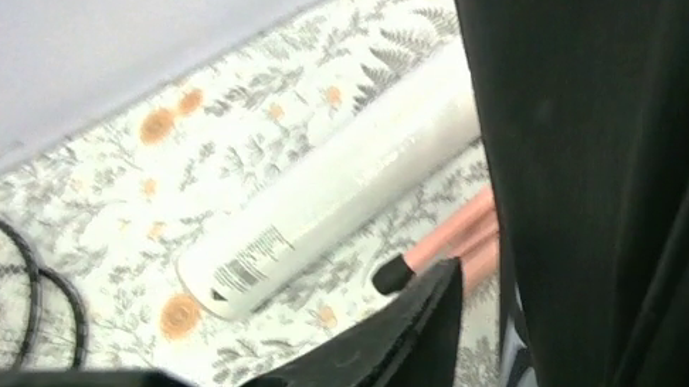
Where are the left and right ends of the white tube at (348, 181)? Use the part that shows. (199, 301) and (482, 72)
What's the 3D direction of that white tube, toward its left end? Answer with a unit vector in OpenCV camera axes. (-0.76, 0.64, 0.13)
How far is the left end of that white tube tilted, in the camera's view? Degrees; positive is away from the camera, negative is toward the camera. 7
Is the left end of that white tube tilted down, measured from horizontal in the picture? yes
